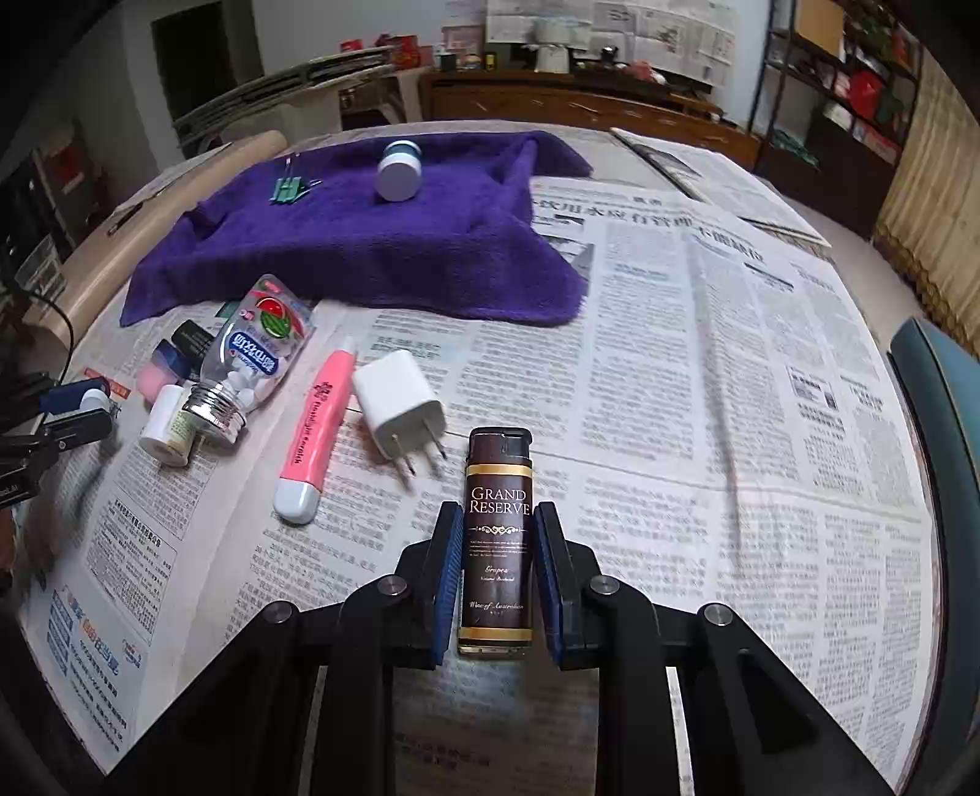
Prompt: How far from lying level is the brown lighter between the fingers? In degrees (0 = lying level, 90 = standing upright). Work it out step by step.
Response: Ends: lower <492, 658>; upper <499, 426>
Axis, upper to lower (right, down, forward): [-0.04, 0.83, -0.56]
Up: [-0.04, -0.58, -0.81]
Result: 1°.

